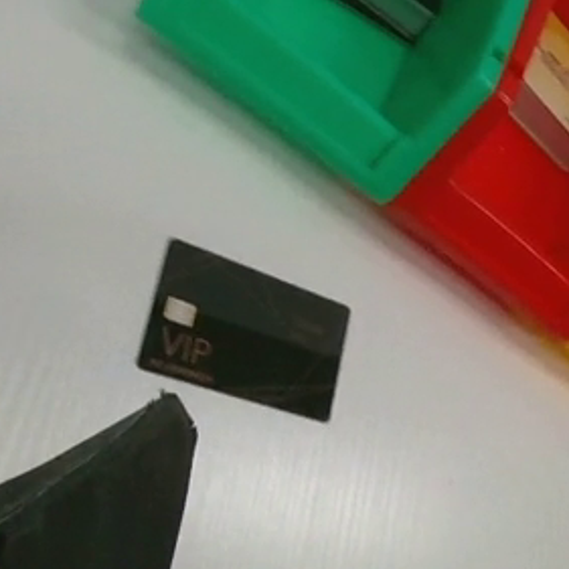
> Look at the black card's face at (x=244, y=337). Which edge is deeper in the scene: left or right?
Right.
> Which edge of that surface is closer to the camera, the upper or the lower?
Lower.
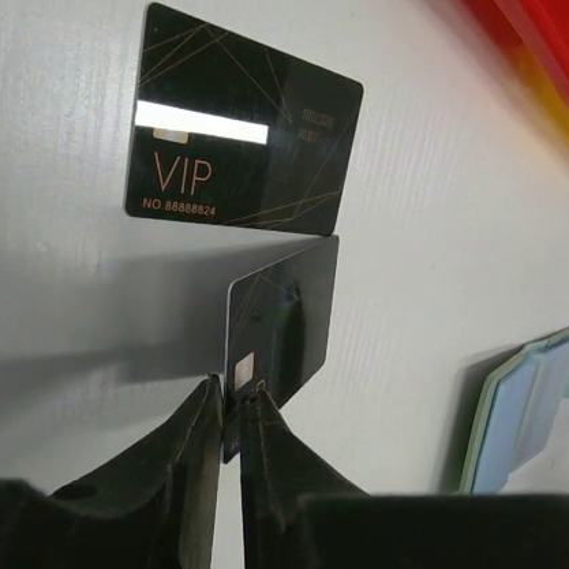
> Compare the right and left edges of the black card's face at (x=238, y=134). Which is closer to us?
Left.
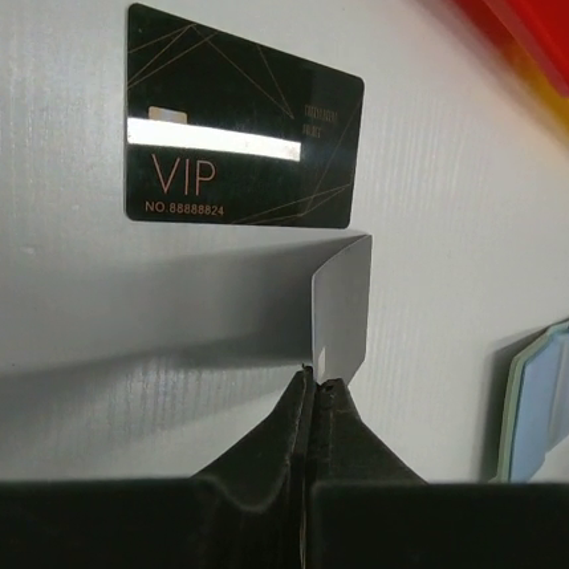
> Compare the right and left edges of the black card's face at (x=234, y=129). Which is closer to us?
Left.
